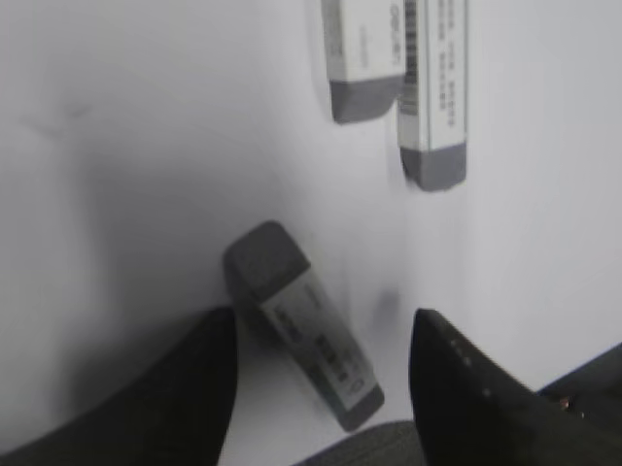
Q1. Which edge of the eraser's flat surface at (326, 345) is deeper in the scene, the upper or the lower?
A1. The lower edge.

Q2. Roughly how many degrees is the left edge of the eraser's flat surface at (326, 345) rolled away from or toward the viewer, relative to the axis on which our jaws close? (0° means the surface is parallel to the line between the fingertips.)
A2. Toward the viewer by 25°.

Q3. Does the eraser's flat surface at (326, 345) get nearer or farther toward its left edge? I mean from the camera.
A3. Nearer.

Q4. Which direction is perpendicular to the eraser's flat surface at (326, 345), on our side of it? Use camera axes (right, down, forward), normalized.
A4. x=0.41, y=0.25, z=-0.88

